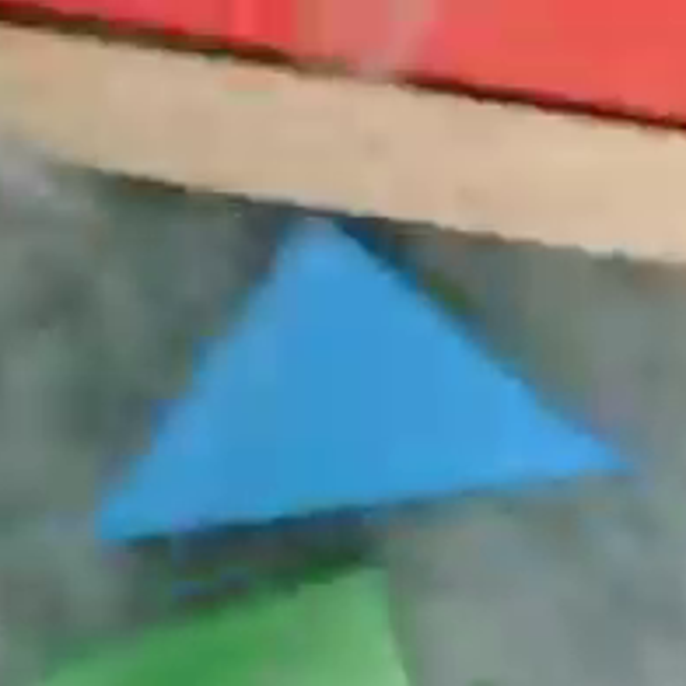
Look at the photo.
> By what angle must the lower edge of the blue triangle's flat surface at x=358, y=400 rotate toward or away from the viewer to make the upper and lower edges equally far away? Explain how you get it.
Normal (right, down, forward): x=0.08, y=0.09, z=-0.99
Result: Turn it 7 degrees toward the viewer
